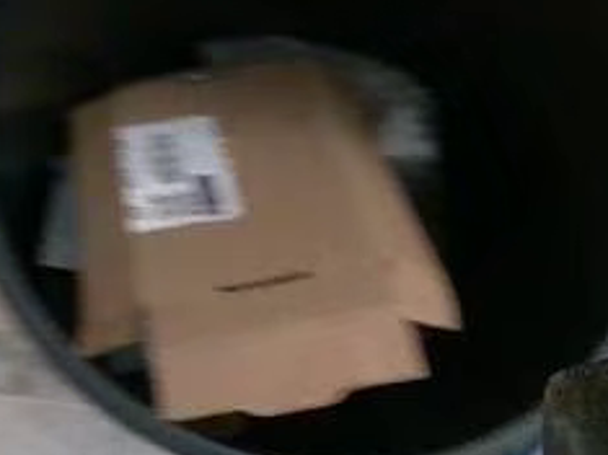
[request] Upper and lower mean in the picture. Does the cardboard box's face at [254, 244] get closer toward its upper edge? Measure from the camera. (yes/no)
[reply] No
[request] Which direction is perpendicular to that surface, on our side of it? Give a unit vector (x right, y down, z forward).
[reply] x=-0.08, y=-0.78, z=-0.62
